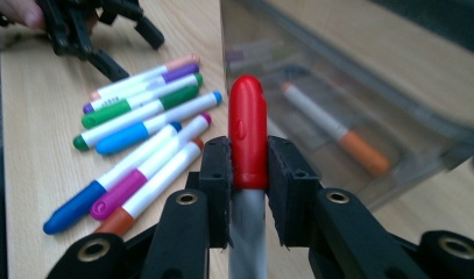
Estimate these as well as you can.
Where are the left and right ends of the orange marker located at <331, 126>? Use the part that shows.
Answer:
<282, 86> and <386, 171>
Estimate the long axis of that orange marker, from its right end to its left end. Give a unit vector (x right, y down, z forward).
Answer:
x=-0.60, y=-0.66, z=0.45
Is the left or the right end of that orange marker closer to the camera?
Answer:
Right.
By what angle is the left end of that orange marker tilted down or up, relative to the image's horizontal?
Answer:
Up by 39°.
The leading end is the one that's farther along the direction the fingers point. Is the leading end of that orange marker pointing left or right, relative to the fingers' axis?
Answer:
Left.
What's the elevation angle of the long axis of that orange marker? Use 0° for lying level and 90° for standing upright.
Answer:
1°.
